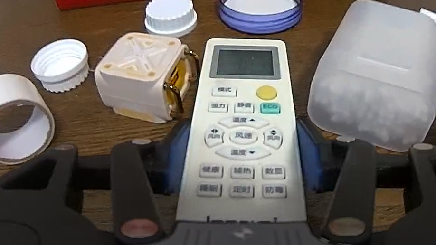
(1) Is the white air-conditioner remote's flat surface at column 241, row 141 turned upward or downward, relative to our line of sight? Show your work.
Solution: Normal (right, down, forward): [-0.06, -0.69, -0.72]
Result: up
